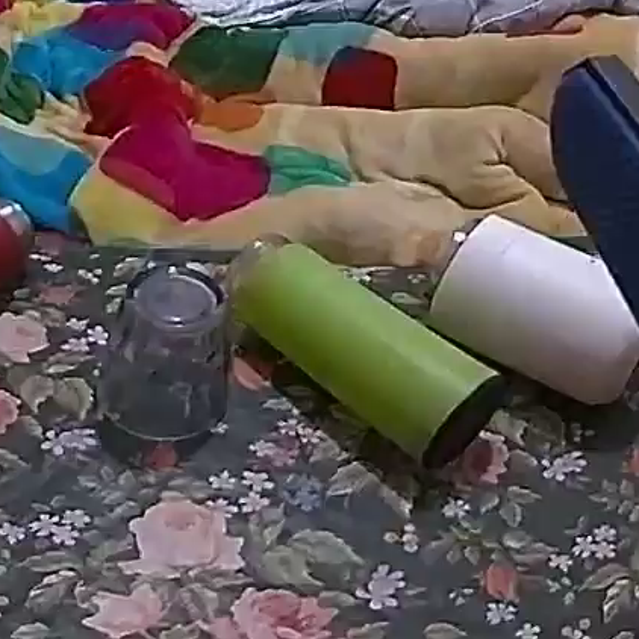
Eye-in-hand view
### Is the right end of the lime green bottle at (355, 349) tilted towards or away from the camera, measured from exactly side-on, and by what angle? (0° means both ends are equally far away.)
Towards by 26 deg

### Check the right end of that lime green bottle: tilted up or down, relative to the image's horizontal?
Down

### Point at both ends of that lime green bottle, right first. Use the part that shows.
(477, 437) and (237, 255)

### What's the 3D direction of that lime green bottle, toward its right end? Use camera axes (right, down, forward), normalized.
[0.68, 0.56, -0.47]

